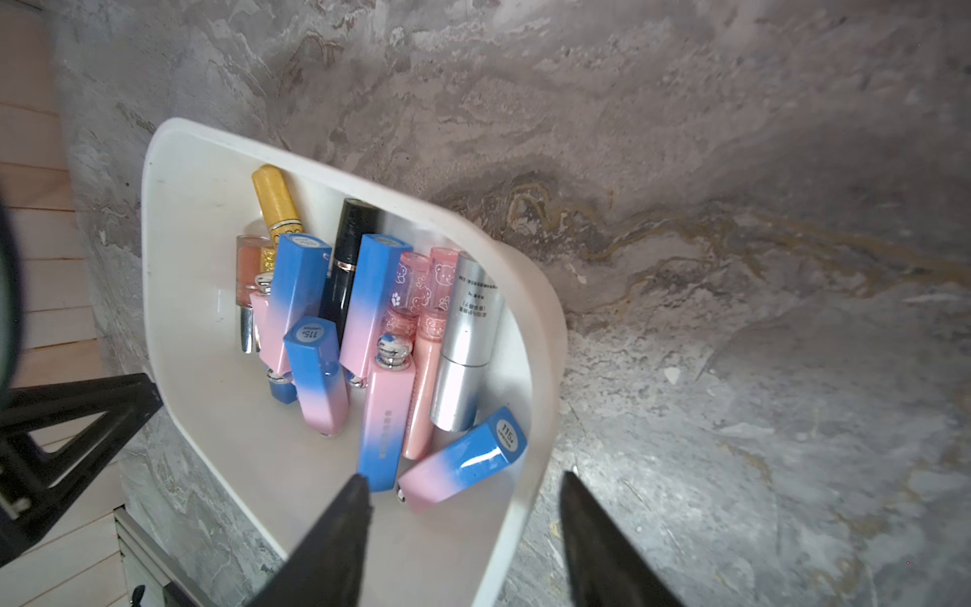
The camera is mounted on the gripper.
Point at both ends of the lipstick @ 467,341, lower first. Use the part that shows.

452,431 and 482,255

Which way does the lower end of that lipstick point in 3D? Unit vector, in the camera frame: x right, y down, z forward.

(-0.18, 0.94, 0.29)

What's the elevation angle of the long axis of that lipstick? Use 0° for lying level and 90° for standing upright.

2 degrees

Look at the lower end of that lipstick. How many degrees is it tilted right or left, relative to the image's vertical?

left by 10 degrees

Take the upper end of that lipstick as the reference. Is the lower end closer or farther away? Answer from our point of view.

farther away

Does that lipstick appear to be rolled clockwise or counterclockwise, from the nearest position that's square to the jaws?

clockwise

